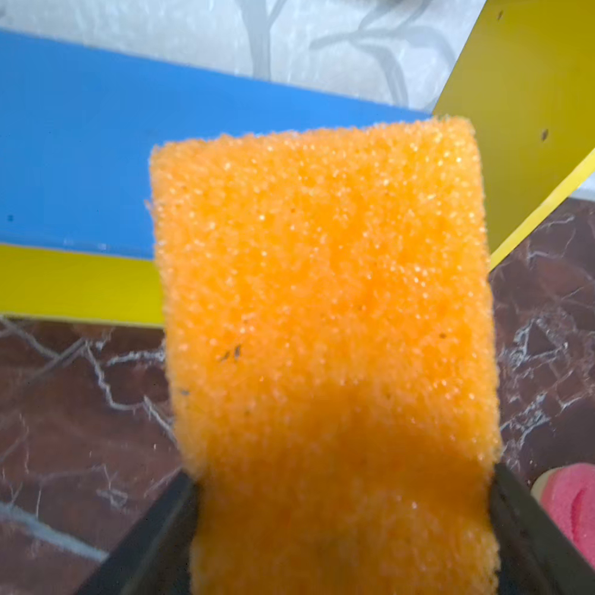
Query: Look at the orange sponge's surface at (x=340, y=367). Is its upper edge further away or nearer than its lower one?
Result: Nearer
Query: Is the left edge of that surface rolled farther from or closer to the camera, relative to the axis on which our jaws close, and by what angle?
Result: Closer by 1°
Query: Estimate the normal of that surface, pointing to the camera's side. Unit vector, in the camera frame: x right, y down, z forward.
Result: (-0.08, 0.13, -0.99)
